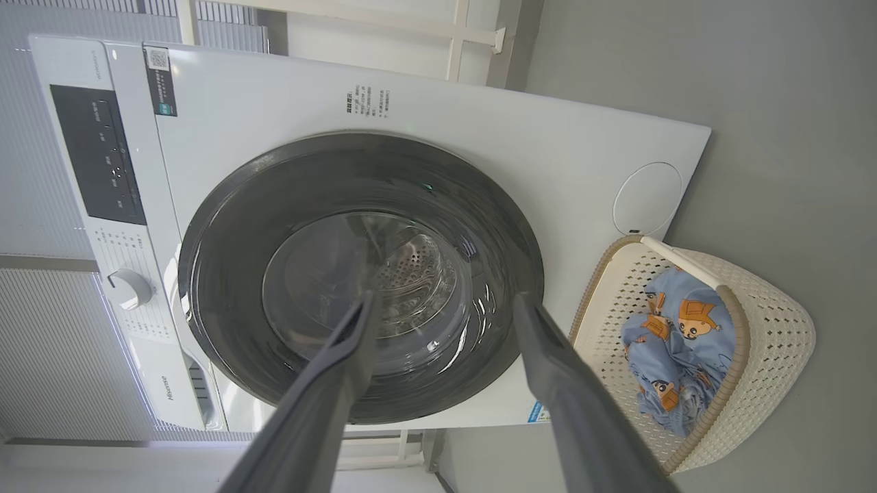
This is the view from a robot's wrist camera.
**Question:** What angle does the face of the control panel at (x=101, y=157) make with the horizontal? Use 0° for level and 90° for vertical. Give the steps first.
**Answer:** Normal (right, down, forward): x=0.01, y=0.38, z=-0.93
Up: x=-0.98, y=-0.06, z=-0.20
Result: 82°

